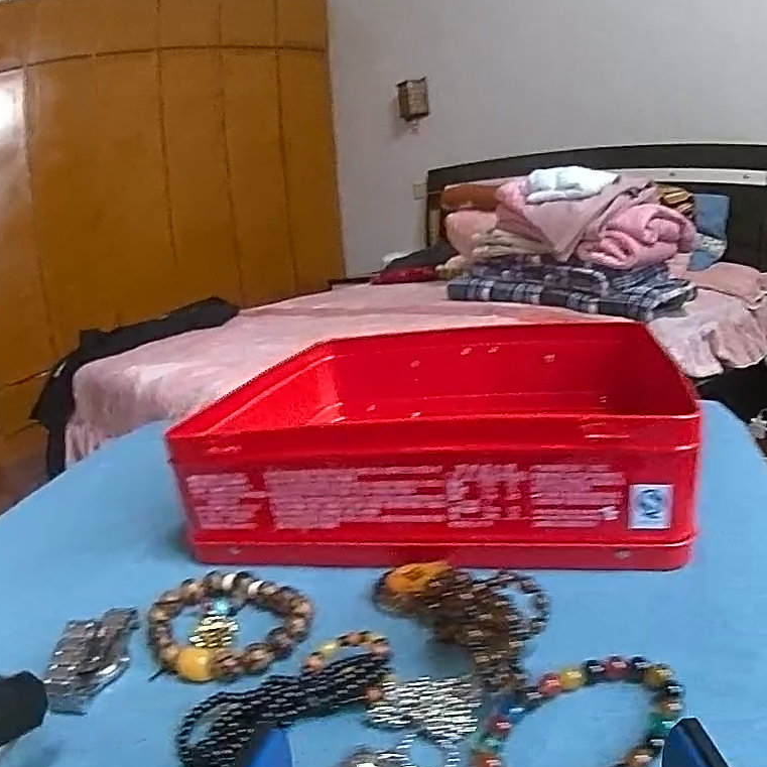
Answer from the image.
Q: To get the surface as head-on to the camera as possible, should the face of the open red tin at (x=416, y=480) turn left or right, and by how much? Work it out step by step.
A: Normal (right, down, forward): x=-0.28, y=0.23, z=-0.93
Result: turn it right by 14°
